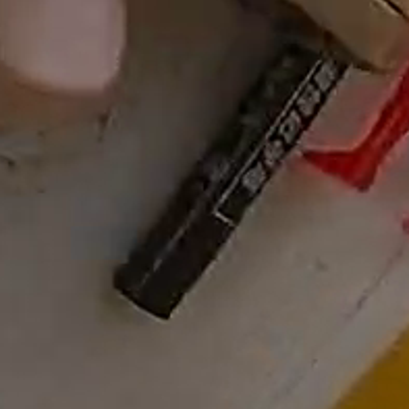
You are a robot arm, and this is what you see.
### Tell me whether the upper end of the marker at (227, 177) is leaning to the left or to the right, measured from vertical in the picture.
Right

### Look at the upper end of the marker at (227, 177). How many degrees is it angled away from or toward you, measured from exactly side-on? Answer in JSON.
{"direction": "toward", "degrees": 3}

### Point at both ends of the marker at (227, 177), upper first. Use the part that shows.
(319, 44) and (133, 307)

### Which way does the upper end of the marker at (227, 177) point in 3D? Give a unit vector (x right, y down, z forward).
x=0.56, y=-0.82, z=-0.08

